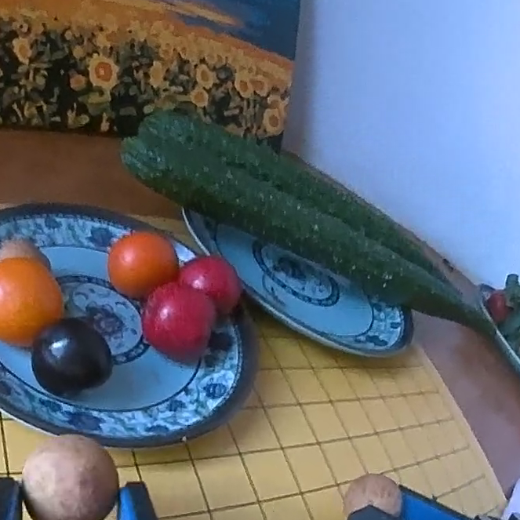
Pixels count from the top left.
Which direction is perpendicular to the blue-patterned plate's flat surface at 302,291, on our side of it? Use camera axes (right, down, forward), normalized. (0.45, -0.78, -0.44)
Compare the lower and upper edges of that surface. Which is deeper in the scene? The upper edge
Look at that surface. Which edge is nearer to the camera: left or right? The left edge
